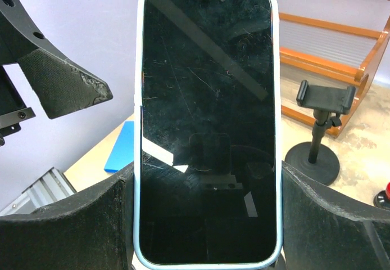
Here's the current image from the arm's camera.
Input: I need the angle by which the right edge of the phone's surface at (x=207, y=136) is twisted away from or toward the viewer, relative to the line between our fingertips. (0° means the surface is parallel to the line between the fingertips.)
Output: 1 degree away.
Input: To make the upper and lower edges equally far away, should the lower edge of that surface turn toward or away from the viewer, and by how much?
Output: Turn it 5 degrees away from the viewer.
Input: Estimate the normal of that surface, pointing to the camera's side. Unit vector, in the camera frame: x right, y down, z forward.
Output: [-0.05, -0.10, -0.99]
